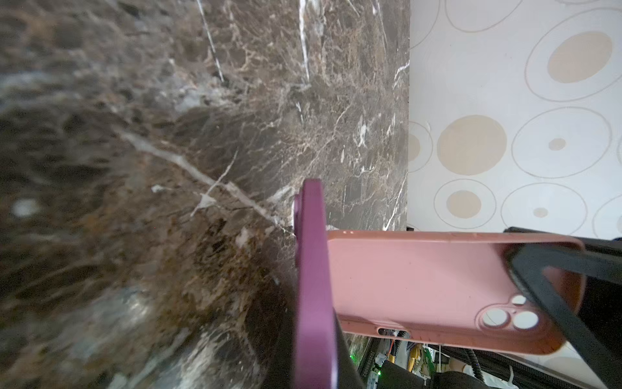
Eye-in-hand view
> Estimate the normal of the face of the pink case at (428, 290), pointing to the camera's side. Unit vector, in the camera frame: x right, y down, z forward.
x=-0.15, y=0.32, z=-0.94
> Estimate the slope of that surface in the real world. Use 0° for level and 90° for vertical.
64°
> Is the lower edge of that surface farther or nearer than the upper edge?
farther
